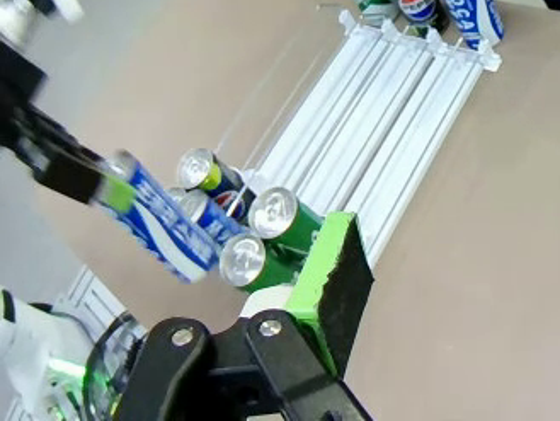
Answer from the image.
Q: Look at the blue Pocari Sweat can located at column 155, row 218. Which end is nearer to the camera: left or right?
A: left
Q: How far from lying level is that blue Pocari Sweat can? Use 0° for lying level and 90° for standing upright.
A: 82°
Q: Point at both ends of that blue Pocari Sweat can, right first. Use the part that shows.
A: column 209, row 270 and column 103, row 164
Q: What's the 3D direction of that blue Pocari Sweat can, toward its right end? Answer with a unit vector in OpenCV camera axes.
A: x=0.44, y=0.52, z=0.73
